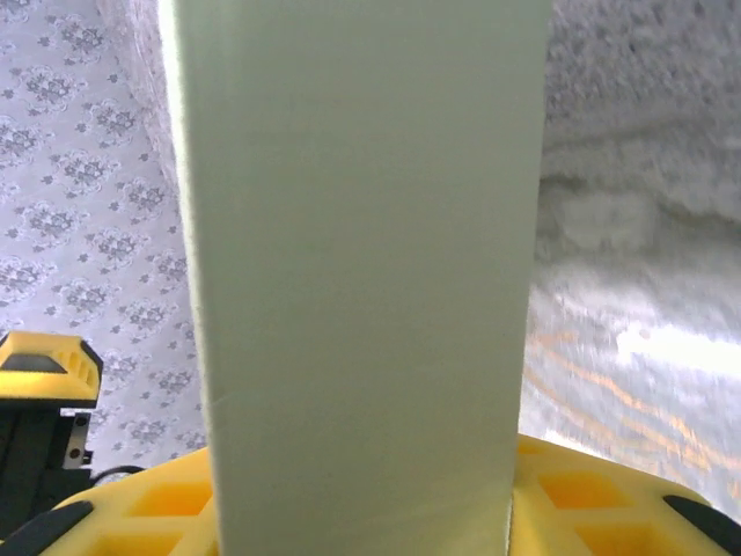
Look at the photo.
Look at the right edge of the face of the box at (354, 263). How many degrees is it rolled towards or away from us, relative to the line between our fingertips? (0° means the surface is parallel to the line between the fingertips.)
15 degrees away
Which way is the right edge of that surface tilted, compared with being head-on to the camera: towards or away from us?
away
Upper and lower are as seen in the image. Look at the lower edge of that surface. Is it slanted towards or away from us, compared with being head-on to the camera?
away
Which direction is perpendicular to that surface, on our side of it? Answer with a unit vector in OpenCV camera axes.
[0.26, 0.20, -0.94]
